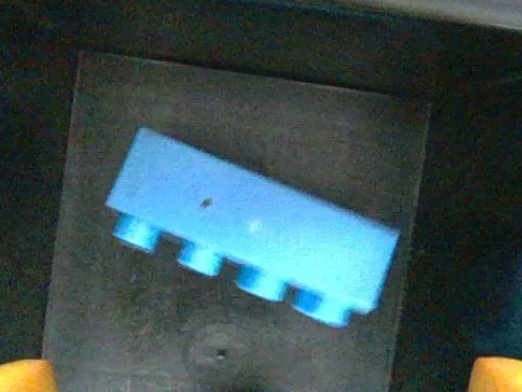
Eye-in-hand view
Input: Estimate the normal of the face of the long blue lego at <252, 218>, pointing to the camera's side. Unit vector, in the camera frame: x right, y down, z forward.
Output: (0.08, 0.07, -0.99)
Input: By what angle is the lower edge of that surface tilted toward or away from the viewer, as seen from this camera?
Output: Away from the viewer by 6°.
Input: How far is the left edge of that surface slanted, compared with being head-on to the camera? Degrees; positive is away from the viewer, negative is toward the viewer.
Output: -4
